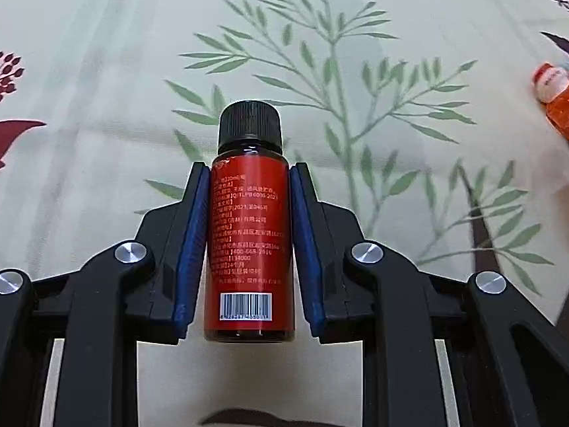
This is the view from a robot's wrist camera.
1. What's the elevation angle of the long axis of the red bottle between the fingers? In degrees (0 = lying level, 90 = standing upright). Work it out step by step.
Ends: lower <247, 342>; upper <253, 100>
Axis, upper to lower (right, down, forward): (0.02, 0.94, -0.33)
Up: (0.12, -0.44, -0.89)
Result: 7°
